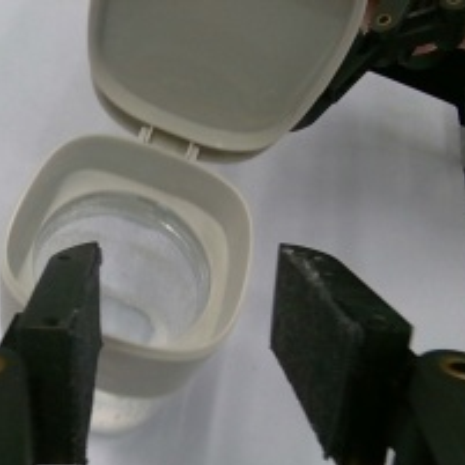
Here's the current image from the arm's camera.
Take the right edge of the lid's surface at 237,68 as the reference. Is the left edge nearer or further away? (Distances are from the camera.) further away
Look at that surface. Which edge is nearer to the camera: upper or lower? upper
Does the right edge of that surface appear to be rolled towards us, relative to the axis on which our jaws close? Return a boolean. true
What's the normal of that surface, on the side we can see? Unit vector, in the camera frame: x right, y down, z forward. x=-0.27, y=0.74, z=-0.61
